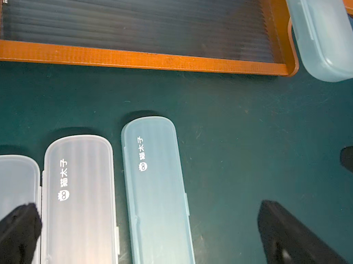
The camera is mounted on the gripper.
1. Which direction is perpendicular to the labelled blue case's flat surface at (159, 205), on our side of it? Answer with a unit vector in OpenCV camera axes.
[0.51, -0.04, -0.86]
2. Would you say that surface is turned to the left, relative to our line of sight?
Nope
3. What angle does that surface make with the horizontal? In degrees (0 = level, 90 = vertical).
2 degrees
